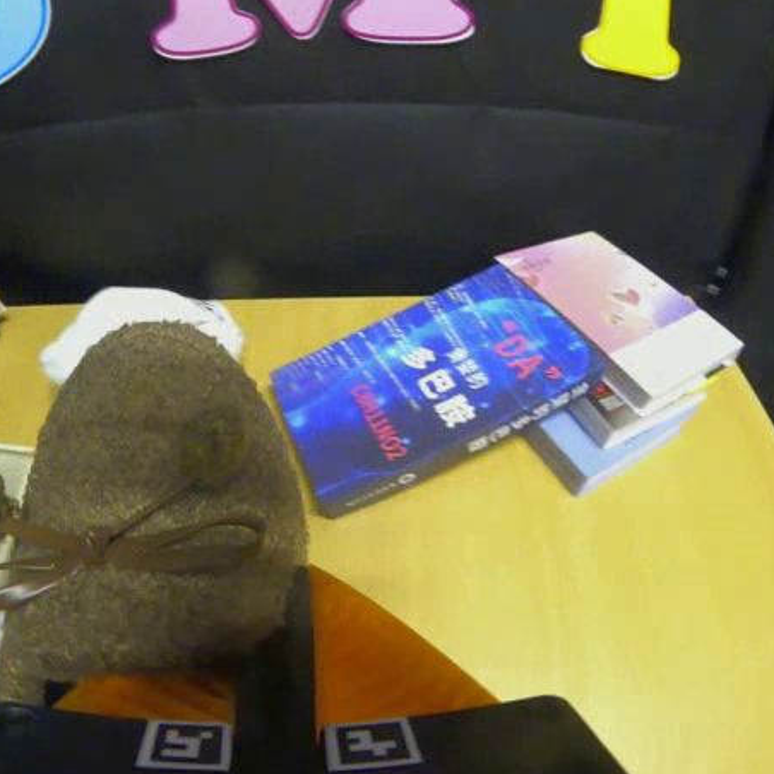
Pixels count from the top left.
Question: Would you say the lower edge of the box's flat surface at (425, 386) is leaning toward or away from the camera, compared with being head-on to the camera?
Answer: Toward.

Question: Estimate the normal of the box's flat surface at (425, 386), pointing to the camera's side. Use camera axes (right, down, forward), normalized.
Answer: x=-0.21, y=-0.58, z=-0.79

